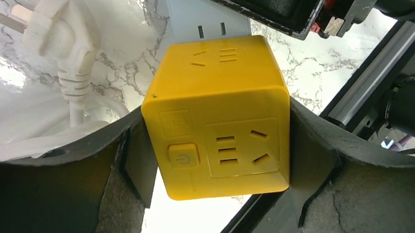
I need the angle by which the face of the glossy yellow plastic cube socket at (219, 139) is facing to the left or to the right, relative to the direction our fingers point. 3 deg right
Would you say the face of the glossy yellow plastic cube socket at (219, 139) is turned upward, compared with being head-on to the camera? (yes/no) no
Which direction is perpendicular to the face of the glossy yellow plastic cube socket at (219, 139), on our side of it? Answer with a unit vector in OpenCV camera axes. x=-0.02, y=0.50, z=-0.86
